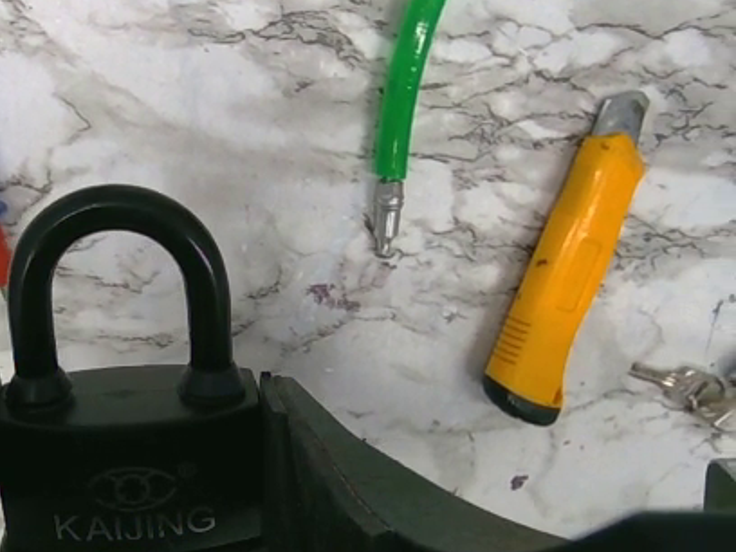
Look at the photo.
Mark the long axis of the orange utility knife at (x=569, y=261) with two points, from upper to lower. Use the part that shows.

(x=637, y=92) and (x=507, y=414)

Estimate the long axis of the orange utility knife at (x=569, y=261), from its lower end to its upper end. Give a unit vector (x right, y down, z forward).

(0.30, -0.94, -0.12)

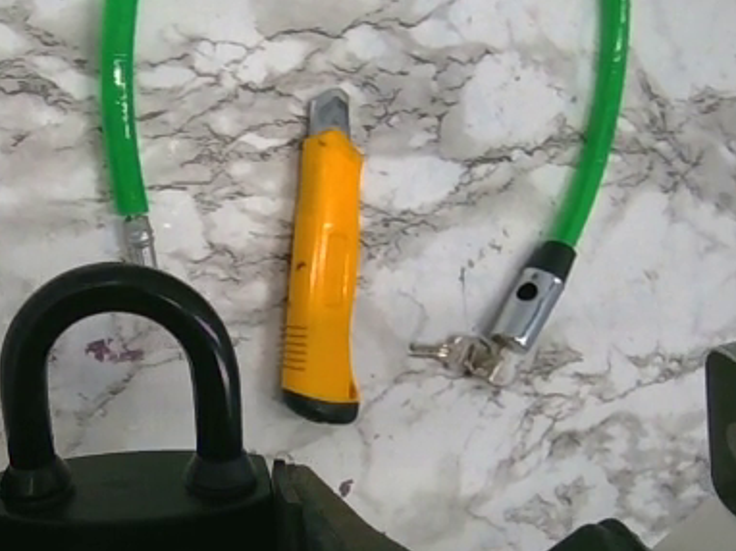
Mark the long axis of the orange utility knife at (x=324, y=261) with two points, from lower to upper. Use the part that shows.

(x=313, y=421) and (x=335, y=91)

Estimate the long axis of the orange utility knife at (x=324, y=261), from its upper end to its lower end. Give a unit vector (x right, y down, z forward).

(-0.06, 1.00, 0.00)

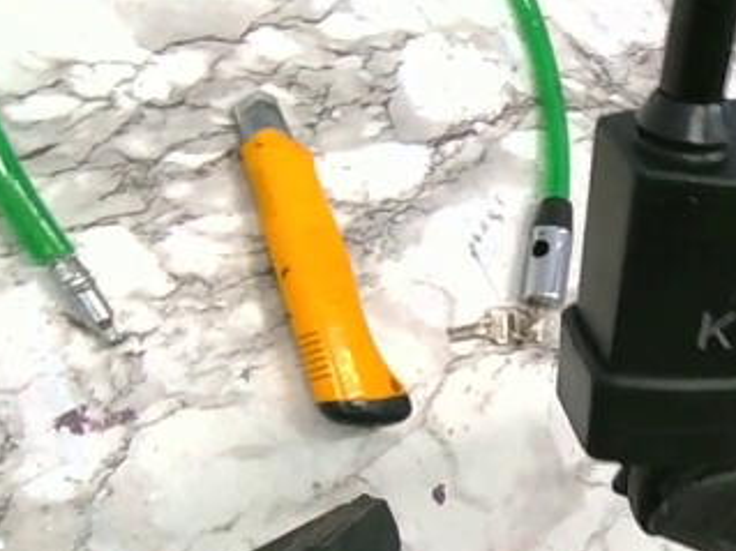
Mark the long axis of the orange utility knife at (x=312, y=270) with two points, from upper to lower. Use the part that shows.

(x=255, y=93) and (x=365, y=432)

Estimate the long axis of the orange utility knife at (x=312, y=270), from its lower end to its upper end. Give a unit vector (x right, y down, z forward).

(-0.27, -0.95, 0.14)

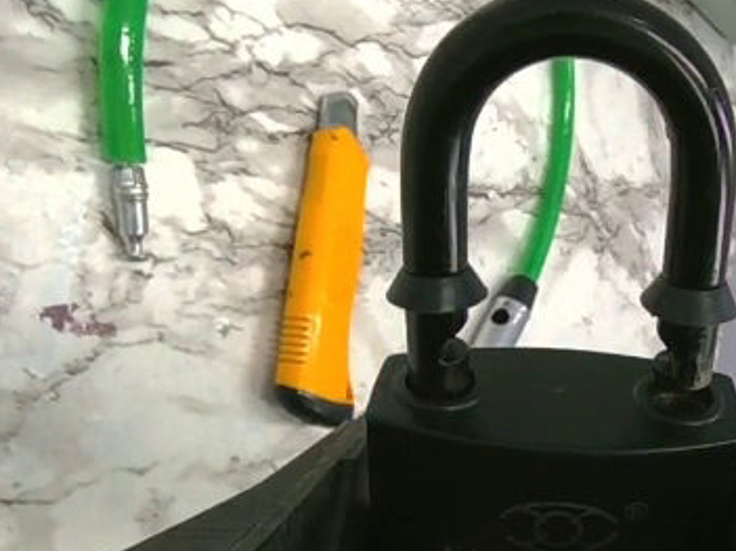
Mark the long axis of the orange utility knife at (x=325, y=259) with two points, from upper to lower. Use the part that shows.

(x=345, y=93) and (x=306, y=423)

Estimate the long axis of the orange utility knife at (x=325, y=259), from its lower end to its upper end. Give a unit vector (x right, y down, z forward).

(0.12, -0.99, 0.11)

